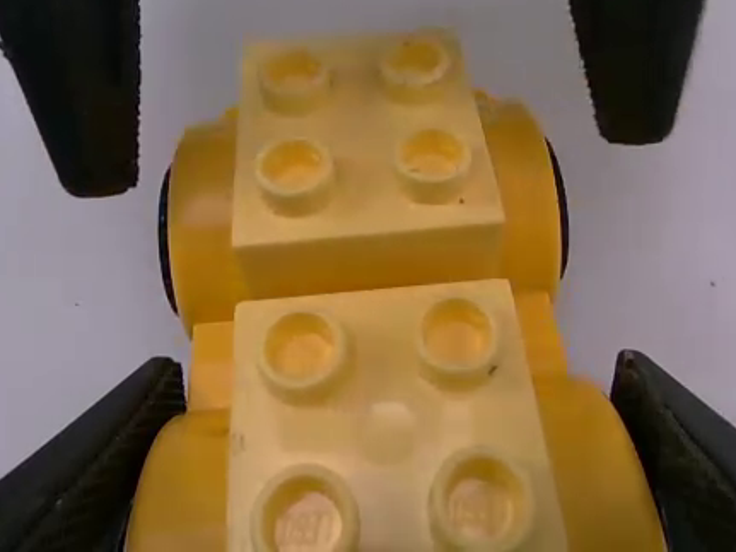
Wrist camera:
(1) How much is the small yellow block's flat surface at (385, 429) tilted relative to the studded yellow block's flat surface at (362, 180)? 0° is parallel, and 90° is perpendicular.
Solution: 3 degrees
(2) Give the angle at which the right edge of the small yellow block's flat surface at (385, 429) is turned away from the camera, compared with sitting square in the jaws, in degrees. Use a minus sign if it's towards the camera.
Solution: -1
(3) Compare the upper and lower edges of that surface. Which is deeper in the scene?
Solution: the upper edge
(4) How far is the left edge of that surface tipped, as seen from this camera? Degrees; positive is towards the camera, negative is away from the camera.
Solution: -3
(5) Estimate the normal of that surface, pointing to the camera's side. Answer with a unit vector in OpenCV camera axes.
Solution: [-0.07, -0.45, -0.89]
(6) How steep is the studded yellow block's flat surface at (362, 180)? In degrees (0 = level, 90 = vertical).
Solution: 3 degrees
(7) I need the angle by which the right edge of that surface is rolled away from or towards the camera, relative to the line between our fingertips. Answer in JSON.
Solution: {"direction": "towards", "degrees": 2}
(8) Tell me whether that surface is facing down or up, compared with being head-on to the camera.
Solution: up
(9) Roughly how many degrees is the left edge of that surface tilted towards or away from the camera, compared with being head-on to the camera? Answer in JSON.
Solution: {"direction": "away", "degrees": 5}
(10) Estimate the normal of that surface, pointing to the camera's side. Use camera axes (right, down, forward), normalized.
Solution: [-0.08, -0.40, -0.91]
